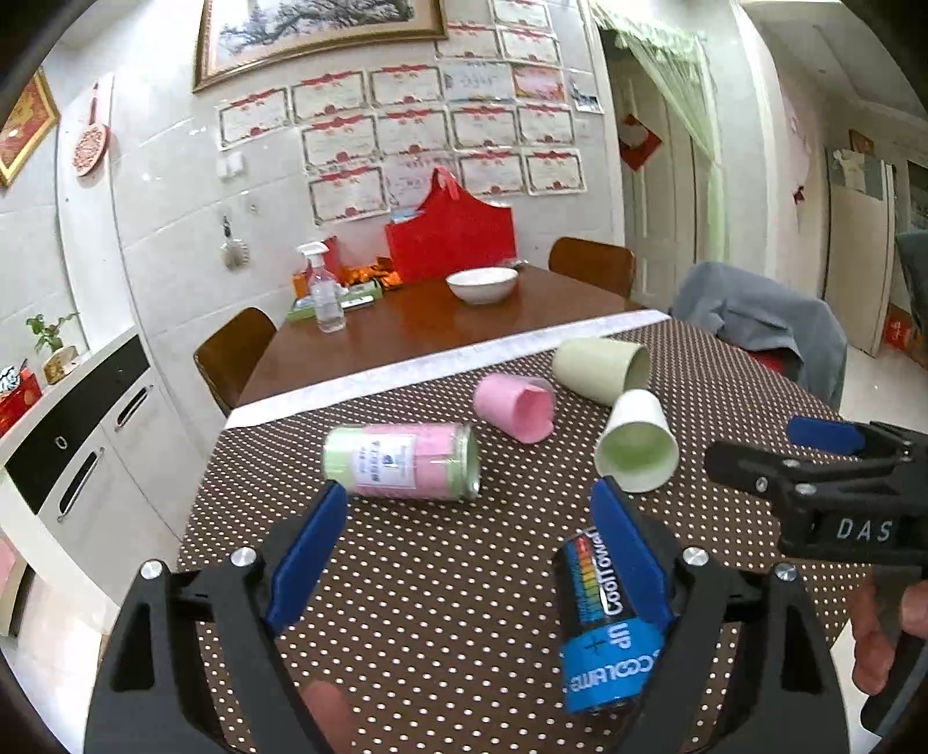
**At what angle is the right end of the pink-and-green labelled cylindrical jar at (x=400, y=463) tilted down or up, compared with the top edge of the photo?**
3 deg down

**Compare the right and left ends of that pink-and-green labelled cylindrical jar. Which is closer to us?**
right

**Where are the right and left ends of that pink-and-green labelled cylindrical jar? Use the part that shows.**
(x=479, y=465) and (x=321, y=458)

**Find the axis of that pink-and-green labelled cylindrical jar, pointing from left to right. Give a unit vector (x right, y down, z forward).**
x=0.99, y=-0.02, z=-0.16

